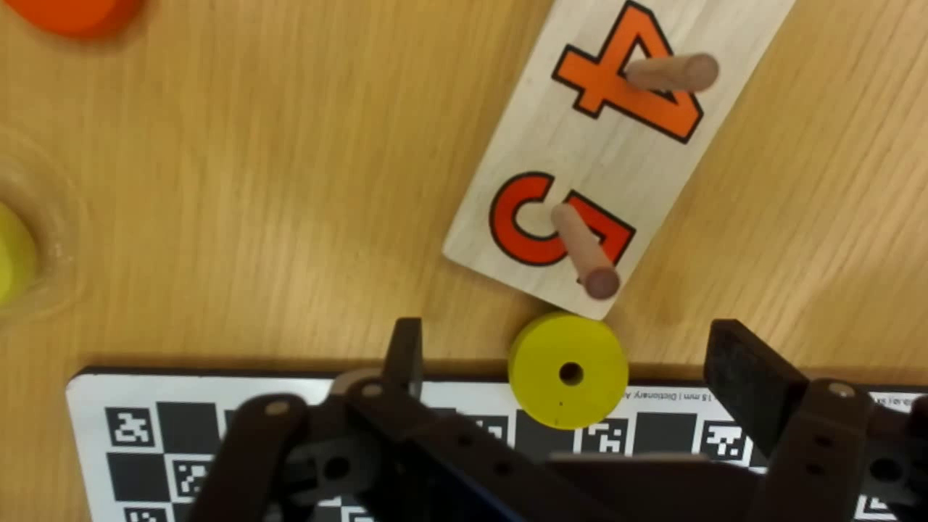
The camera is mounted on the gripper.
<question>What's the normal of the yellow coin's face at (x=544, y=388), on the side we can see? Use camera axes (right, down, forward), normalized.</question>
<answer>x=-0.02, y=0.05, z=-1.00</answer>
